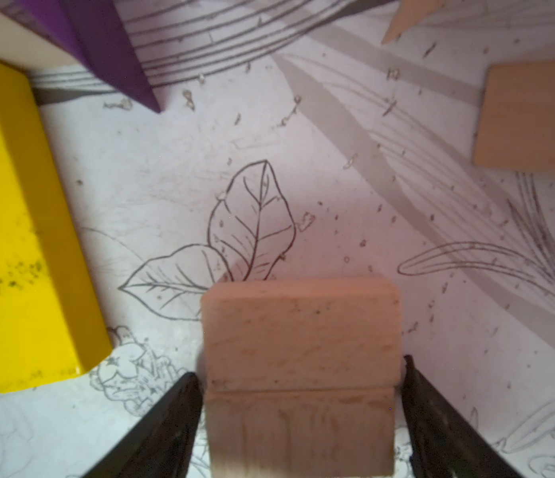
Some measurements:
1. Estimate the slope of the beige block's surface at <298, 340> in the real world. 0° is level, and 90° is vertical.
1°
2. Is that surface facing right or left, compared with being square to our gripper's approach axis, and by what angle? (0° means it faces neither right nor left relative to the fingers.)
left by 1°
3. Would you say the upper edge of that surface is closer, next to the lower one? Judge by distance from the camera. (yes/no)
yes
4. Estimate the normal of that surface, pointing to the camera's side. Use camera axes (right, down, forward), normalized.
(-0.10, 0.13, -0.99)
